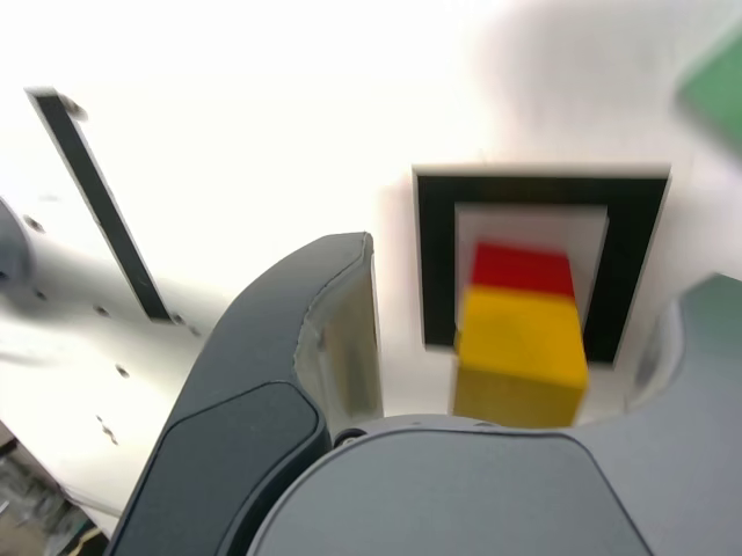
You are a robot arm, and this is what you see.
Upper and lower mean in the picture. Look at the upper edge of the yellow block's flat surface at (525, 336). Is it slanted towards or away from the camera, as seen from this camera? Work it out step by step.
Normal (right, down, forward): (-0.01, -0.84, -0.55)
Result: Away
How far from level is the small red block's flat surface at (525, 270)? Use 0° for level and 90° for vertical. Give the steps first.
Normal (right, down, forward): (-0.01, -0.84, -0.54)
Up: (-0.25, 0.58, -0.77)
Result: 86 degrees
